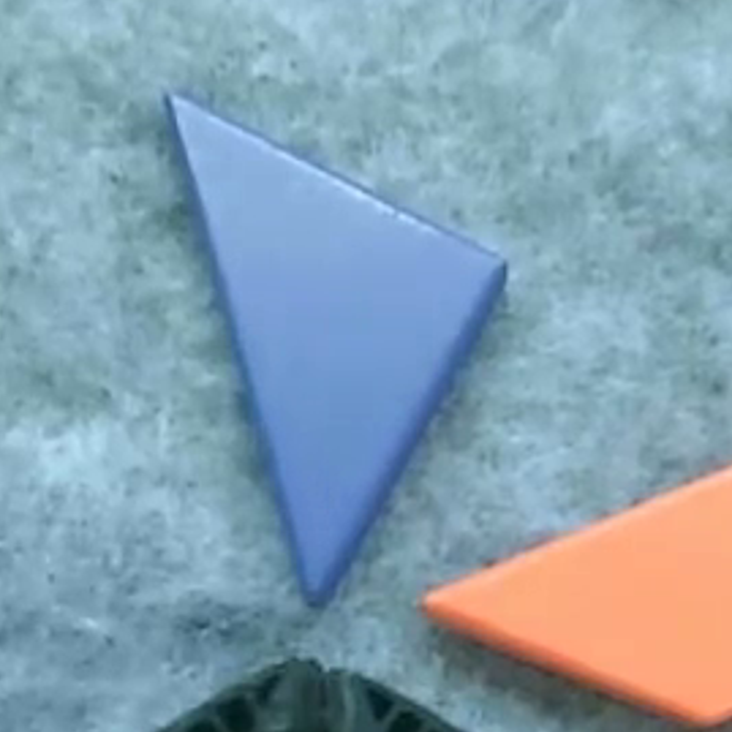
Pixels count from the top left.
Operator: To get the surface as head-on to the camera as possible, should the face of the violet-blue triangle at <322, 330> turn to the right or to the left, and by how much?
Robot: turn it 5 degrees right
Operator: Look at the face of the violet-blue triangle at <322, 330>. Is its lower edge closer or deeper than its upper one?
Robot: closer
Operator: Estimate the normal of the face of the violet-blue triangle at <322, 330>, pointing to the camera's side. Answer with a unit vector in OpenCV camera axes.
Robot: [-0.05, -0.31, -0.95]
